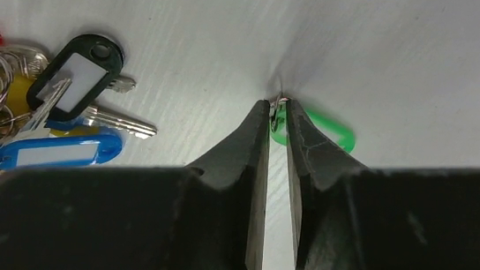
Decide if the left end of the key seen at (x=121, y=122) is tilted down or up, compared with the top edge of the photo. Up.
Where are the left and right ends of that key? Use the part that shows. (x=83, y=110) and (x=156, y=134)
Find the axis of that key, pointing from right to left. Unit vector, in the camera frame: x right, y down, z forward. x=-0.86, y=-0.31, z=-0.41
